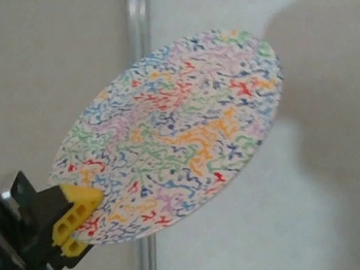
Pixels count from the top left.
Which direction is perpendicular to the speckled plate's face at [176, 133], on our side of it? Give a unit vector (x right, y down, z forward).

(-0.51, -0.63, -0.58)

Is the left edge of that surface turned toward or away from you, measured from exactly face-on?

away from me

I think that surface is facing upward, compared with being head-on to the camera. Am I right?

yes

